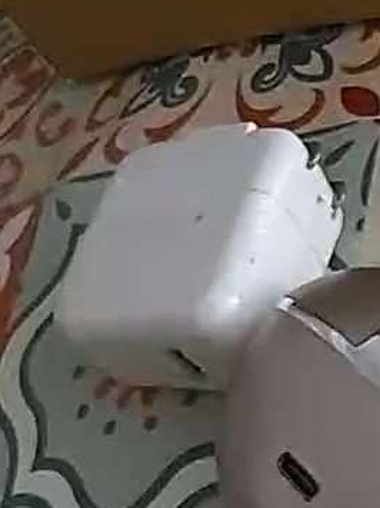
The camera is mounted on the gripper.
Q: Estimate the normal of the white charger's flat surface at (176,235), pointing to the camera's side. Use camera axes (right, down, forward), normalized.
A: [-0.51, -0.52, -0.68]
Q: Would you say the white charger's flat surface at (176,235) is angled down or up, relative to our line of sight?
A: up
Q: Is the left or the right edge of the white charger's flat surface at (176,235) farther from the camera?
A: left
